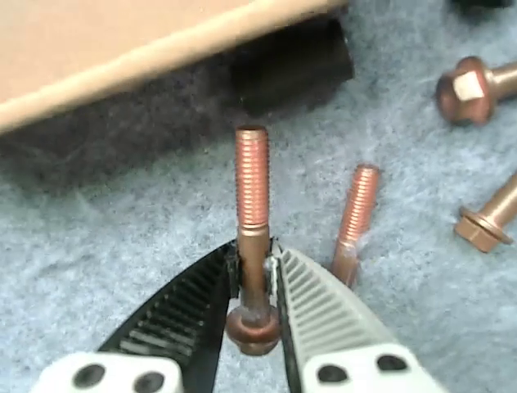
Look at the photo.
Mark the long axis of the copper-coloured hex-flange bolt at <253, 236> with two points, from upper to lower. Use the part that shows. <254, 126> and <251, 355>
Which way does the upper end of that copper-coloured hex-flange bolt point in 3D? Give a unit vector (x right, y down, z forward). (0.02, -0.93, -0.37)
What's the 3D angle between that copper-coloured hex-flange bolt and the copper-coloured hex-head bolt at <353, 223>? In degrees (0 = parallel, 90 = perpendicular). 8 degrees
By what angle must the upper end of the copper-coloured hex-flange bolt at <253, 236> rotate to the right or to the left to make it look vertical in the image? turn it left by 1 degree
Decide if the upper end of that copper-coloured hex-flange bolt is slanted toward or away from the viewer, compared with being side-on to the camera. toward
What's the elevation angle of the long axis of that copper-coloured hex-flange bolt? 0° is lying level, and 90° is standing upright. 2 degrees
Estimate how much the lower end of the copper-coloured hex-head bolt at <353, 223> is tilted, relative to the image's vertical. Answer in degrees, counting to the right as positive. -16
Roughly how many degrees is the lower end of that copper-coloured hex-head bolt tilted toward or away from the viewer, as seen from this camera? away by 24 degrees
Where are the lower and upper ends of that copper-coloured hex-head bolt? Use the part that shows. <337, 283> and <370, 164>
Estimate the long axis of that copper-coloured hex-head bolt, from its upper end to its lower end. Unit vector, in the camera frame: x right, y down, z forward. (-0.15, 0.91, 0.38)
